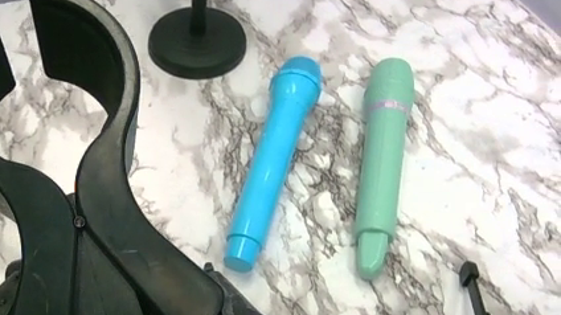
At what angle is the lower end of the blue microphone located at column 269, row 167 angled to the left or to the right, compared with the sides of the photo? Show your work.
Ends: lower column 235, row 270; upper column 306, row 57
Result: left by 18°
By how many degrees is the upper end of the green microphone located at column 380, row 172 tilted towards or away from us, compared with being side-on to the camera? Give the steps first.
Ends: upper column 395, row 58; lower column 366, row 280
Axis, lower to upper (right, down, forward): x=0.18, y=-0.78, z=0.60
Result: away by 38°
